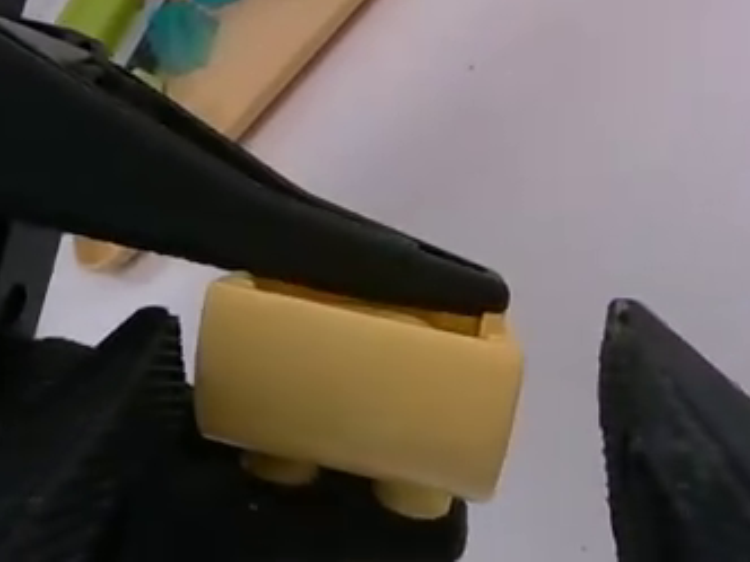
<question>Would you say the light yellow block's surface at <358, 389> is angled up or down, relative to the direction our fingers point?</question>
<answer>Up</answer>
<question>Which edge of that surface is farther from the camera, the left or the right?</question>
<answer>Left</answer>
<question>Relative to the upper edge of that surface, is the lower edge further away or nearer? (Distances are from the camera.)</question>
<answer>Further away</answer>
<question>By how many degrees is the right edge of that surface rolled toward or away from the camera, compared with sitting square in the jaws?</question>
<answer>6 deg toward</answer>
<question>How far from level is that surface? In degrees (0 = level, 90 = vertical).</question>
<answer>47 deg</answer>
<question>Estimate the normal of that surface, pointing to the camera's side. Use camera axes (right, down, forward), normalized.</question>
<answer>(-0.12, 0.20, -0.97)</answer>
